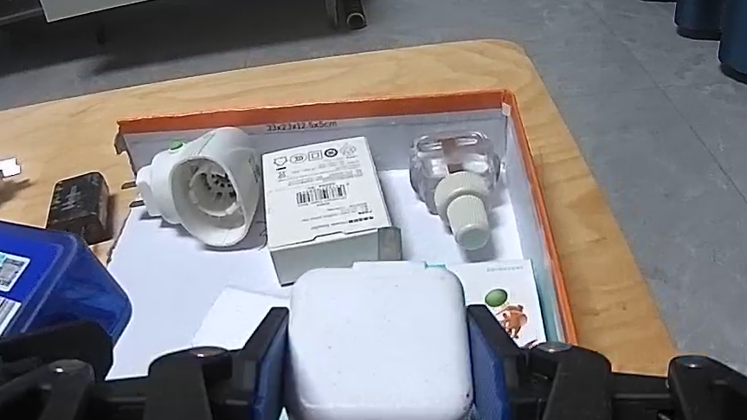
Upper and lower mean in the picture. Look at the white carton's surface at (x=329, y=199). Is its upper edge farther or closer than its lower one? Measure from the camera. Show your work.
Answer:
Normal (right, down, forward): (-0.10, -0.73, -0.68)
Result: Farther.
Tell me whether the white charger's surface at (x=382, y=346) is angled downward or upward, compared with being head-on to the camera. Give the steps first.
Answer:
Normal (right, down, forward): (-0.04, -0.70, -0.71)
Result: Up.
